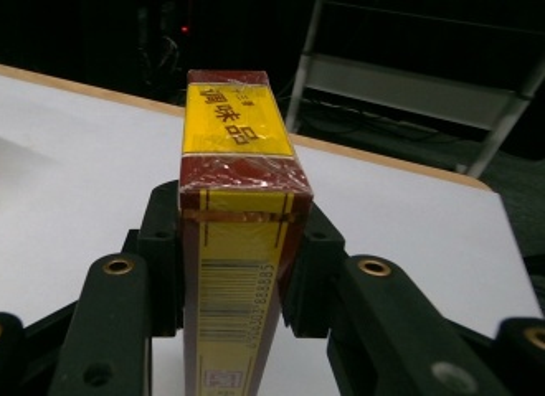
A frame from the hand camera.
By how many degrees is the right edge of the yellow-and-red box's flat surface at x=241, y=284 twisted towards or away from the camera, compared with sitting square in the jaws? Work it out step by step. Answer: Normal (right, down, forward): [0.16, 0.54, -0.82]
Line between the fingertips: [0.97, 0.00, 0.23]
Result: 2 deg towards the camera
